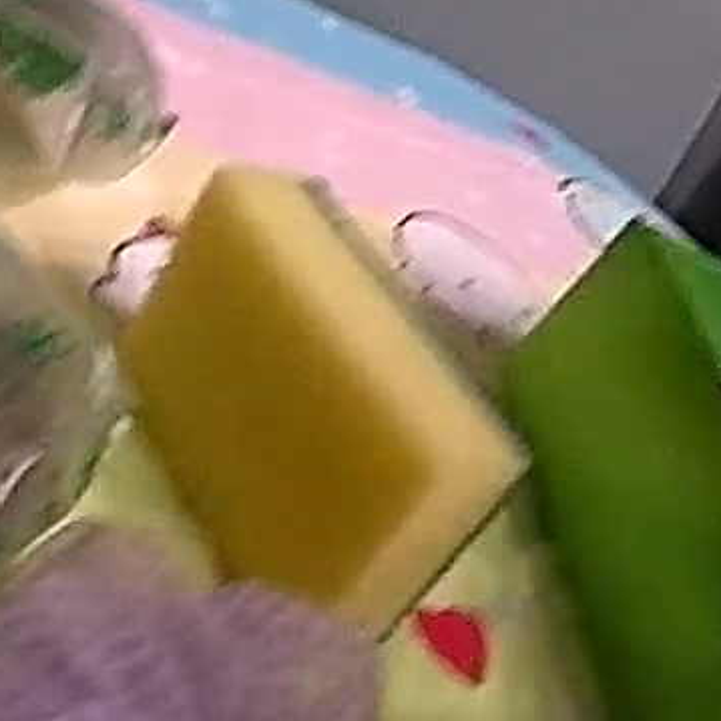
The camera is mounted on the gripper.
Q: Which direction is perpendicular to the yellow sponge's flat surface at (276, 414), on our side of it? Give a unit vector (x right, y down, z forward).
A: (-0.67, -0.01, -0.74)
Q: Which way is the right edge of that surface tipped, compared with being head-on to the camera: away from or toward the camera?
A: Toward.
